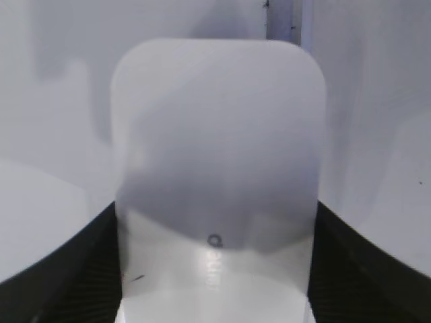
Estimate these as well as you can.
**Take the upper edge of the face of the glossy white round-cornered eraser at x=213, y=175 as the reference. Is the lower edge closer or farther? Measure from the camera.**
Farther.

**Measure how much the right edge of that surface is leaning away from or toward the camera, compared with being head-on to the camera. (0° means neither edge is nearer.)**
2 degrees toward.

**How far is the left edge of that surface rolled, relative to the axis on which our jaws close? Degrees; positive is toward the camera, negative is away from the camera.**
-3

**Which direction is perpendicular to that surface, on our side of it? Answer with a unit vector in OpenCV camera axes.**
[-0.03, 0.25, -0.97]

